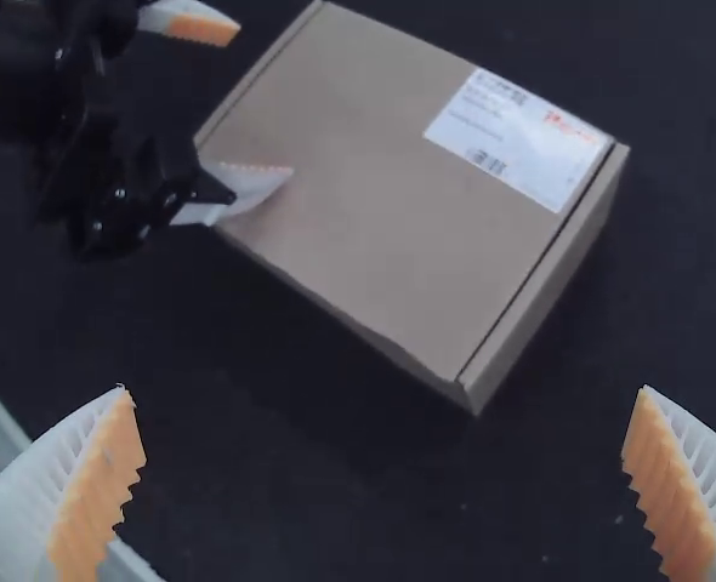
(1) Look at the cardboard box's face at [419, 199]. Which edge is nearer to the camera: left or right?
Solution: The right edge.
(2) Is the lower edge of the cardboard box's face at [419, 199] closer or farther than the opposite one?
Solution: Closer.
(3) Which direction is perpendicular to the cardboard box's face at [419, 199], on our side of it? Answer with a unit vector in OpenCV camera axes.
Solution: x=-0.25, y=-0.30, z=-0.92
